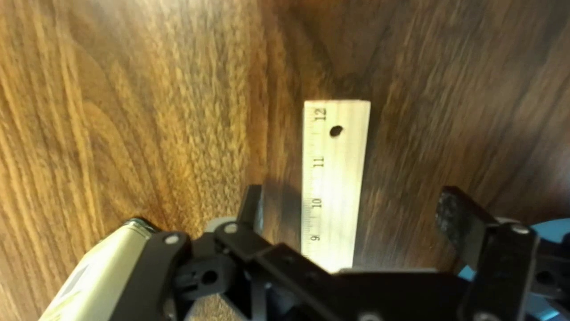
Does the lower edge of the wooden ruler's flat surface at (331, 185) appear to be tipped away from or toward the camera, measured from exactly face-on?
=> Away from the camera.
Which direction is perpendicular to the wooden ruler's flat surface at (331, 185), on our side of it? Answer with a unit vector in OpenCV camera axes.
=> [0.01, 0.49, -0.87]
